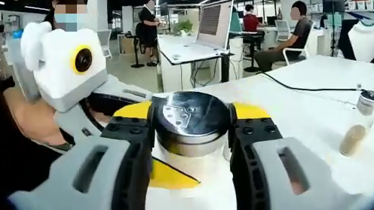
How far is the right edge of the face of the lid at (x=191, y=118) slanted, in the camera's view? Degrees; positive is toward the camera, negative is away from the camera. -1
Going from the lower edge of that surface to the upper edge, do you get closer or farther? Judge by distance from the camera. farther
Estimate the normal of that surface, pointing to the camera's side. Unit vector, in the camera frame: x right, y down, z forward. [0.00, -0.73, -0.69]
